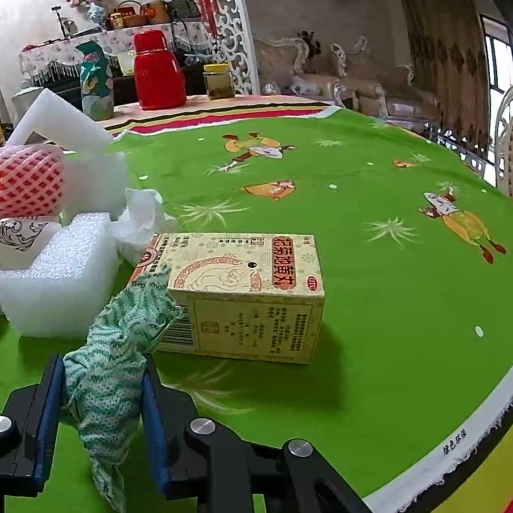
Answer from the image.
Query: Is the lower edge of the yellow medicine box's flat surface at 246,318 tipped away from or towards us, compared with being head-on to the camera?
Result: Away from us.
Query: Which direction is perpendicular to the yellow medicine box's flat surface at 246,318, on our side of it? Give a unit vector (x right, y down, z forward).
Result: (-0.03, 0.58, -0.82)
